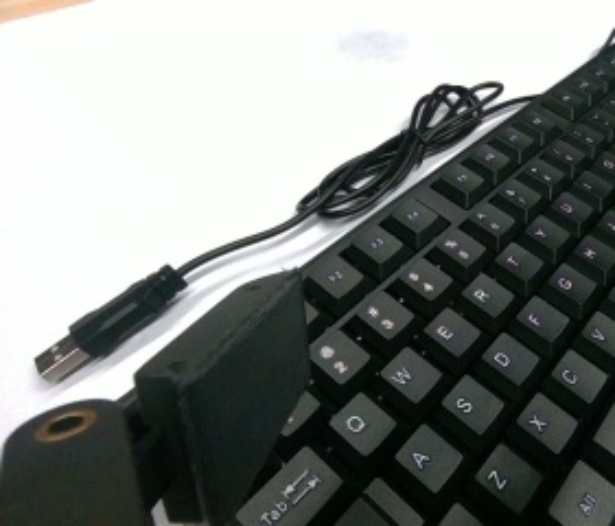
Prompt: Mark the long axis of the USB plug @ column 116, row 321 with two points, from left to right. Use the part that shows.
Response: column 41, row 375 and column 179, row 275

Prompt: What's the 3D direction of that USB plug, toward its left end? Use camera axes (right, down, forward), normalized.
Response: [-0.73, 0.63, -0.27]

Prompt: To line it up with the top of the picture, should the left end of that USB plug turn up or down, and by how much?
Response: turn it up by 36 deg

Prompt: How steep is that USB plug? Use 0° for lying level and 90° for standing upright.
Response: 5 deg

